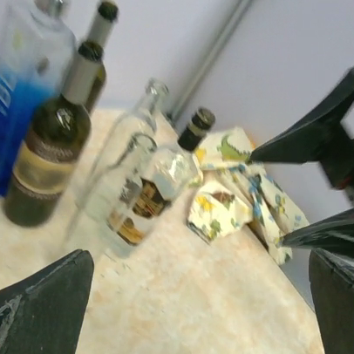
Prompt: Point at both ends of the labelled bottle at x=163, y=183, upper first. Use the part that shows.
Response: x=208, y=110 and x=118, y=257

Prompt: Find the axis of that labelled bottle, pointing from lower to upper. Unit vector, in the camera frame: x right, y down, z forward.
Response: x=0.48, y=-0.76, z=-0.45

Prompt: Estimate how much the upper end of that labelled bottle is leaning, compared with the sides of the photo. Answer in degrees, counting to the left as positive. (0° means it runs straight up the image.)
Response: -32

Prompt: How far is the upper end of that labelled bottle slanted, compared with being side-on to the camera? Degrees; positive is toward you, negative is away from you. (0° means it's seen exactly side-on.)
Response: 30

